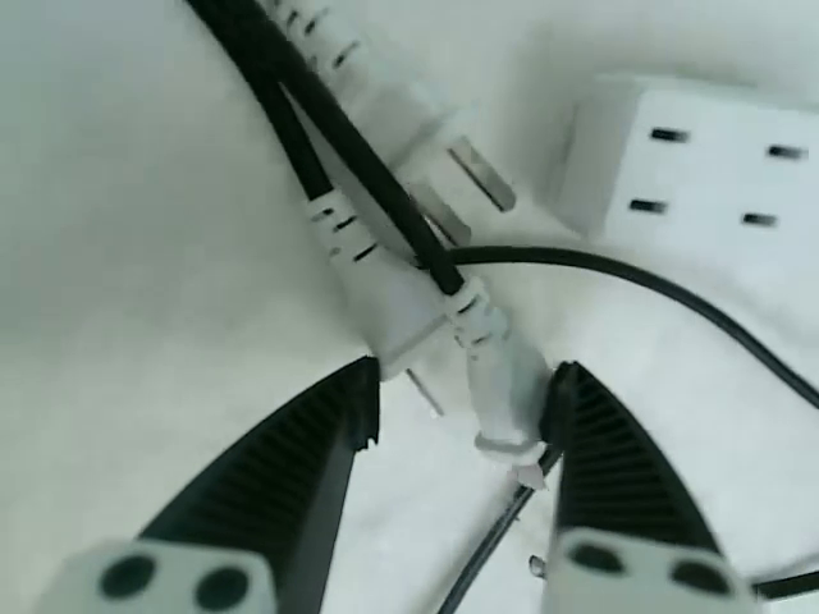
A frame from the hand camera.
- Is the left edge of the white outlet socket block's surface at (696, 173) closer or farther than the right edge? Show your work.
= Normal (right, down, forward): [0.08, 0.38, -0.92]
Result: Closer.
